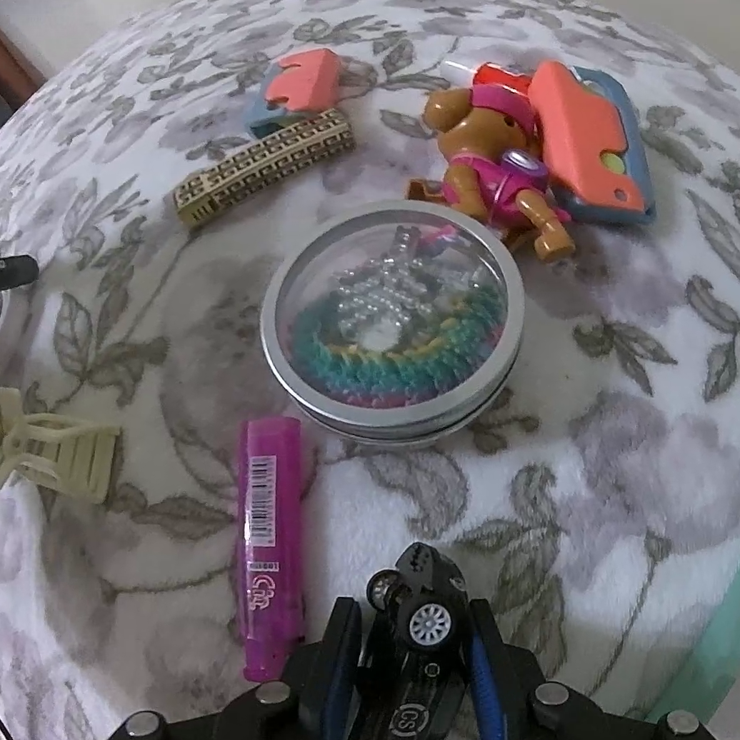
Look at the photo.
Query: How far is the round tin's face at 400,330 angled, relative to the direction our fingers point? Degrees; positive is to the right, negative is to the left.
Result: -7
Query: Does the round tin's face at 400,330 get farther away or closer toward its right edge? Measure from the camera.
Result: Closer
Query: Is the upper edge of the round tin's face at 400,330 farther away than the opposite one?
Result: Yes
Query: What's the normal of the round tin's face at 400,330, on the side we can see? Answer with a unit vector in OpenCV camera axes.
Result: [-0.19, -0.43, -0.88]
